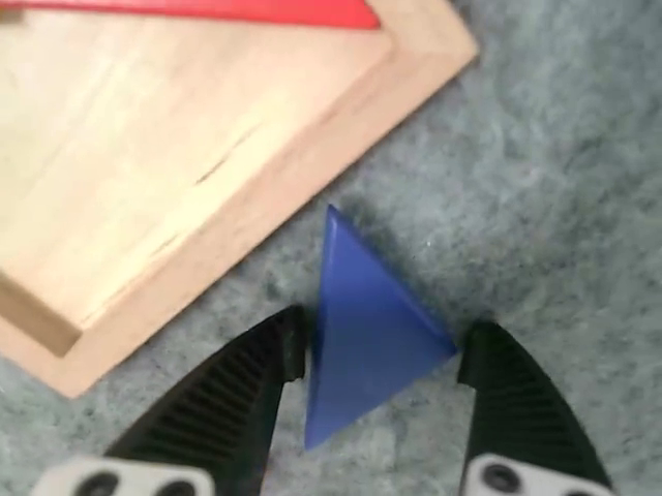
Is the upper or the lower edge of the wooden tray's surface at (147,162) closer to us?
the upper edge
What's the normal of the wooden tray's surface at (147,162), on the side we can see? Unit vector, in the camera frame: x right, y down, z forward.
[-0.03, 0.43, -0.90]
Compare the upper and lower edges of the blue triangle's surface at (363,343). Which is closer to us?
the upper edge
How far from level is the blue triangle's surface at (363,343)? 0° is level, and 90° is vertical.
2°
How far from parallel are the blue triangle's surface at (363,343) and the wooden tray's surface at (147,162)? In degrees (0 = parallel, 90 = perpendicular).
1°
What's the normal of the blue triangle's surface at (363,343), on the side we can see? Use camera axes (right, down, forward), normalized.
[-0.03, 0.41, -0.91]
